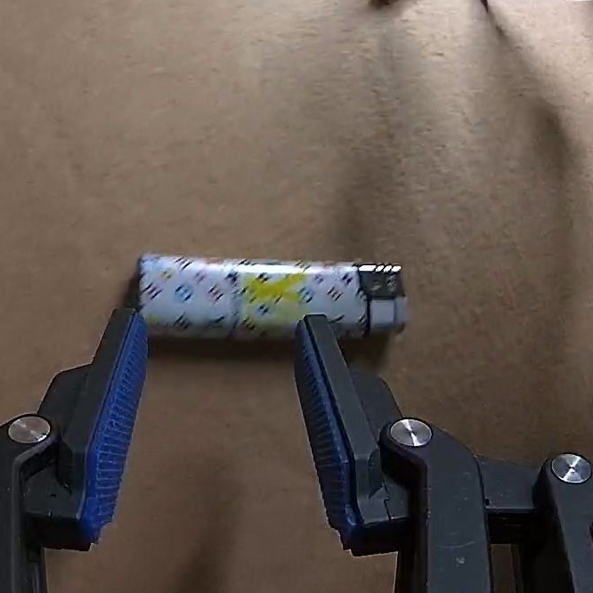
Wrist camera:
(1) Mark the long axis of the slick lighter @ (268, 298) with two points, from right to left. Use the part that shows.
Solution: (406, 293) and (129, 297)
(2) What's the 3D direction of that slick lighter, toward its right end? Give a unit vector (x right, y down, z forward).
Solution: [0.95, -0.02, 0.31]
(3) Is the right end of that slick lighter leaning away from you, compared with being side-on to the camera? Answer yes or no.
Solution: yes
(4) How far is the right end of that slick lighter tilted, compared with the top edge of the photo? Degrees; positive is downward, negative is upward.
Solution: -1
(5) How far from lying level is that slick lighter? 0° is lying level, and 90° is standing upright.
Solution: 1°
